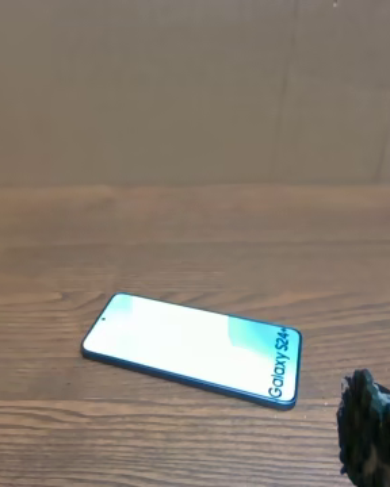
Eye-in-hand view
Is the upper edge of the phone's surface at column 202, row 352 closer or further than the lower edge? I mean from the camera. Further.
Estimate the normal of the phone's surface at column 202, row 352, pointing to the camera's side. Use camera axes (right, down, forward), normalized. x=0.04, y=-0.85, z=-0.53
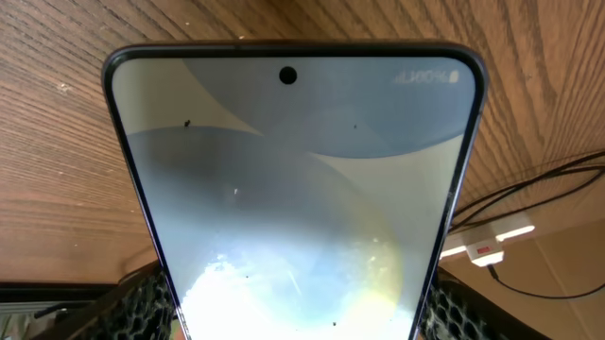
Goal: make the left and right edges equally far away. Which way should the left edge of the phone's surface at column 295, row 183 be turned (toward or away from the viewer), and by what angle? Turn it toward the viewer by 4 degrees.
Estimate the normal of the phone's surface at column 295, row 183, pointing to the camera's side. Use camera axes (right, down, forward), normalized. x=-0.04, y=0.47, z=-0.88
